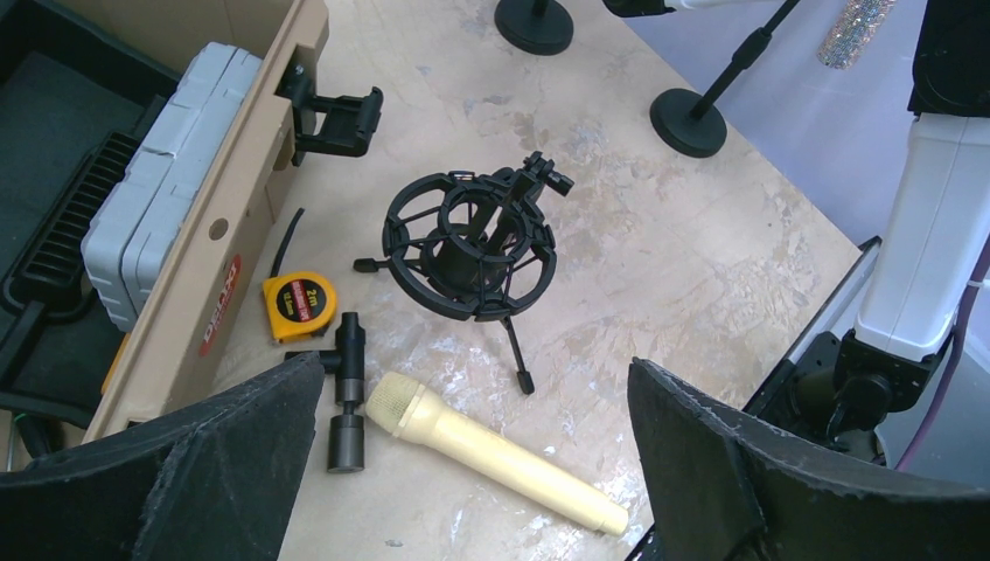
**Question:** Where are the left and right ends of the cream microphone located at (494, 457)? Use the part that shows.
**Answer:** (373, 390) and (625, 527)

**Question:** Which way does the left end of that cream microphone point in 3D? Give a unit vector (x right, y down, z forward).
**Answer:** x=-0.85, y=-0.51, z=-0.12

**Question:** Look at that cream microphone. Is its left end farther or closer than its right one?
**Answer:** Closer.

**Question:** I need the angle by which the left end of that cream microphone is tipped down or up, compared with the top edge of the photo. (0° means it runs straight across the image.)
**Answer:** 28 degrees up.

